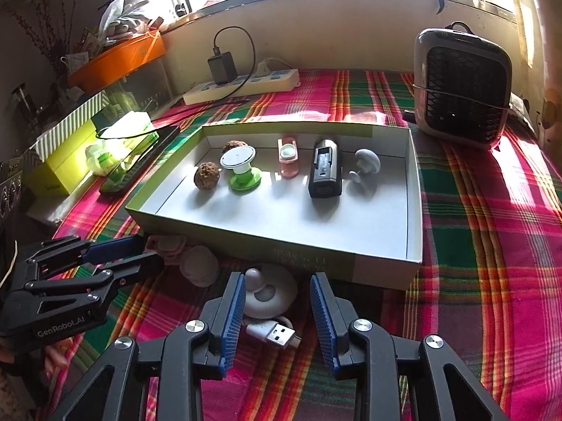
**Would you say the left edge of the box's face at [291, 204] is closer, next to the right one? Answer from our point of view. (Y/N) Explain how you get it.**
Normal (right, down, forward): x=-0.19, y=-0.66, z=-0.72
Result: N

